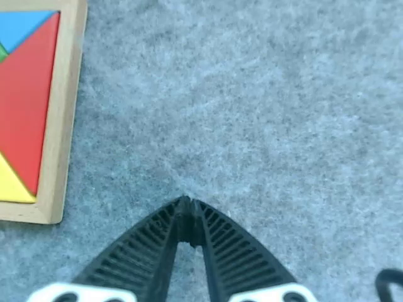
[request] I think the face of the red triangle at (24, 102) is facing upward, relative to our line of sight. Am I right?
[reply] yes
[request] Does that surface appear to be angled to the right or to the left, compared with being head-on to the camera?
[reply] left
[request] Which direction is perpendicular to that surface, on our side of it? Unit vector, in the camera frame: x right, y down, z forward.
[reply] x=-0.10, y=-0.14, z=-0.98
